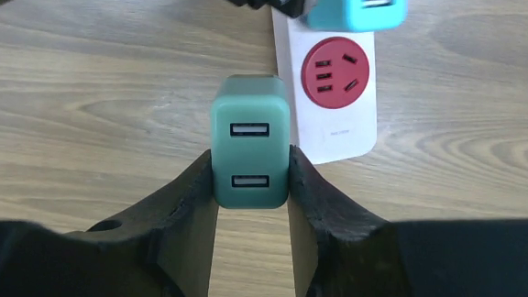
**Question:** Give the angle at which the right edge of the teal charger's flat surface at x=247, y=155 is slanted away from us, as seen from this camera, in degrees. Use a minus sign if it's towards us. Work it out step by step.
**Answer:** Normal (right, down, forward): (0.01, 0.33, -0.94)
Result: -2

